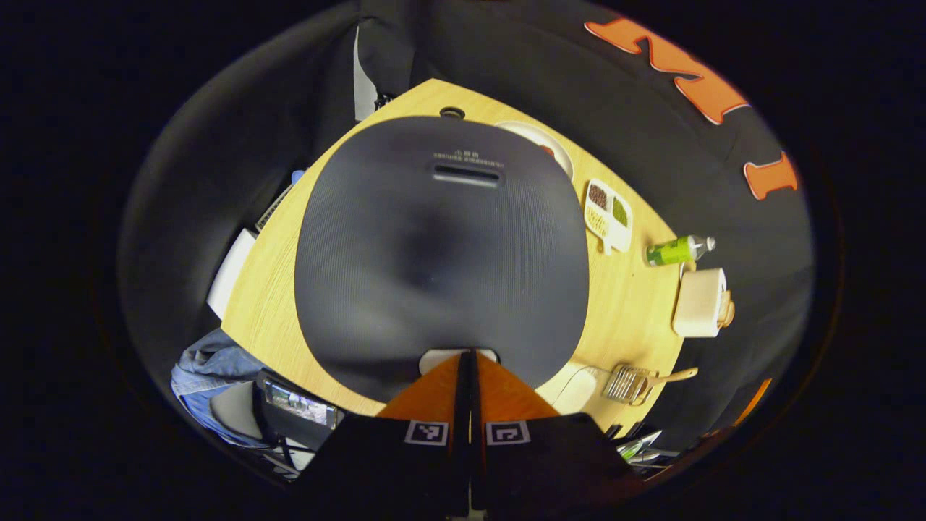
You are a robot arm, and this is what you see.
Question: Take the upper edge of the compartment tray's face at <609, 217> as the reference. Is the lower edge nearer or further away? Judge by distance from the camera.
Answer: nearer

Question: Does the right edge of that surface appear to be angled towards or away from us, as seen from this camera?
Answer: away

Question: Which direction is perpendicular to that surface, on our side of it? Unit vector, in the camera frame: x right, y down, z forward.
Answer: (0.21, -0.20, -0.96)

